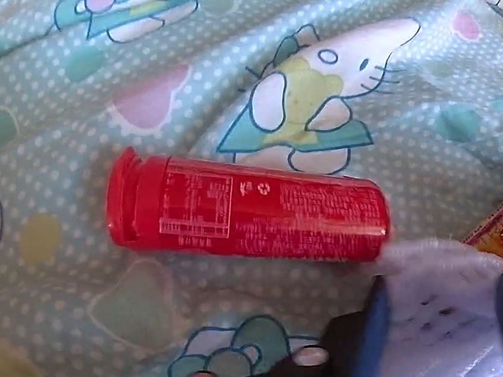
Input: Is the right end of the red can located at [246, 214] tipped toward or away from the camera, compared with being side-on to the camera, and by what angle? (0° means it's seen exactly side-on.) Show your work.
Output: Ends: right [391, 225]; left [105, 199]
Axis, left to right (right, down, forward): x=0.99, y=0.10, z=0.10
Result: away from the camera by 6°
